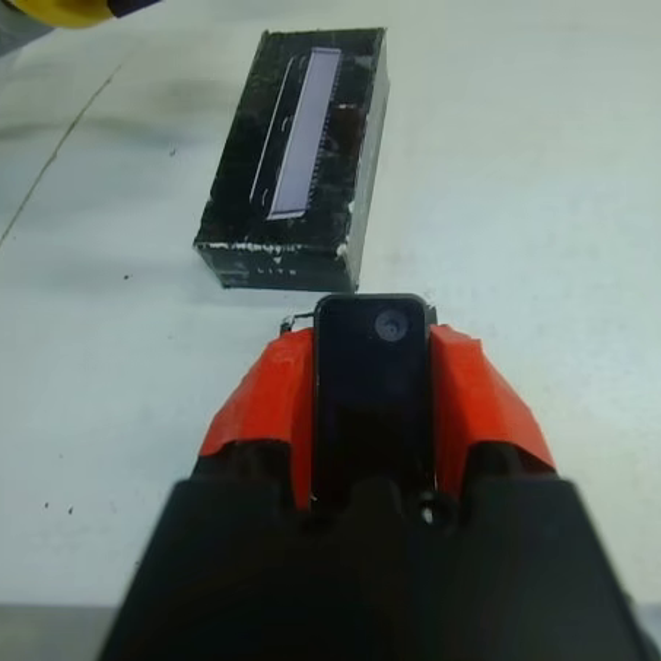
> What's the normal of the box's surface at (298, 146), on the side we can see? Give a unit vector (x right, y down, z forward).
(-0.17, -0.45, -0.87)
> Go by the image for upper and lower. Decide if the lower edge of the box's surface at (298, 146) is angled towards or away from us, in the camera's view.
Towards us
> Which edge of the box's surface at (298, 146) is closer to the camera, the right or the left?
The right edge
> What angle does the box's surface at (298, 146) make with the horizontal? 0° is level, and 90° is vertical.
1 deg
